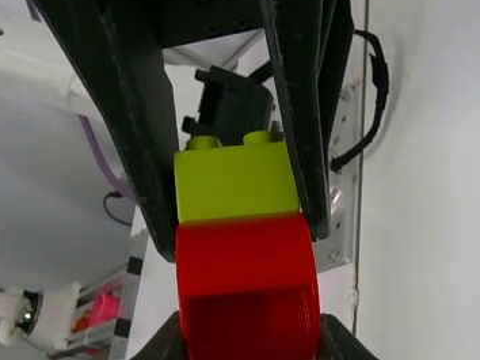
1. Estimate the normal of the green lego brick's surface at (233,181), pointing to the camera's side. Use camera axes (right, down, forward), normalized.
[0.00, -0.34, -0.94]
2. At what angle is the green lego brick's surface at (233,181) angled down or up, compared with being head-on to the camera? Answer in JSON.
{"direction": "up", "degrees": 20}
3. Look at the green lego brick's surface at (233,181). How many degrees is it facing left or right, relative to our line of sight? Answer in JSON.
{"direction": "left", "degrees": 1}
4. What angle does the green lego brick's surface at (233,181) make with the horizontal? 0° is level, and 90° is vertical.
57 degrees
